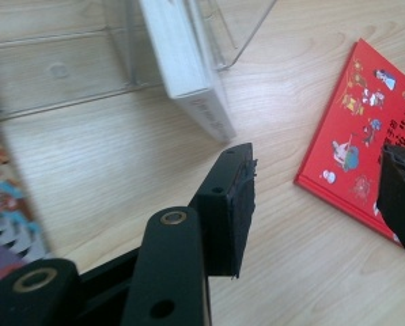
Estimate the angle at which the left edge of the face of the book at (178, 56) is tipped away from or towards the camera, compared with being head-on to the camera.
5 degrees away from the camera.

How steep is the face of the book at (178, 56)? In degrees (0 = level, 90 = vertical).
12 degrees.

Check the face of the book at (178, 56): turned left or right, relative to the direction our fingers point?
Right.

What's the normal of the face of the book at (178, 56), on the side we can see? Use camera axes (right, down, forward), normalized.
(-0.02, -0.07, -1.00)

